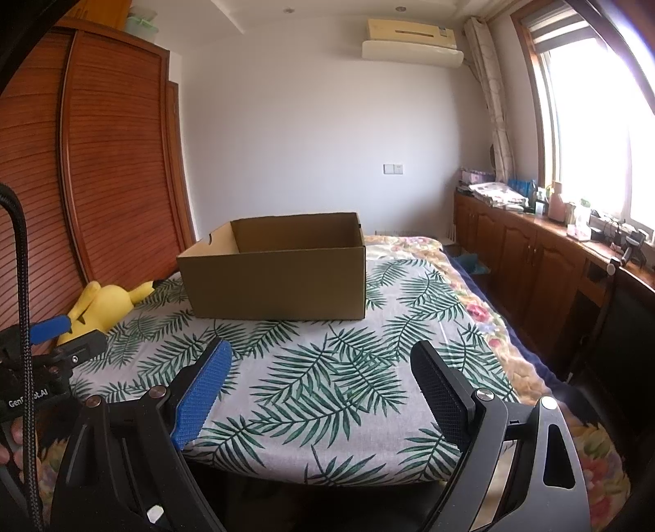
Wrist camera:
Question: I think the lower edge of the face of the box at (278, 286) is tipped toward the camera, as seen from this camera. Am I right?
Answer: no

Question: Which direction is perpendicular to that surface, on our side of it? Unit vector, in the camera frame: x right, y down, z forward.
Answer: (-0.05, 0.44, -0.90)

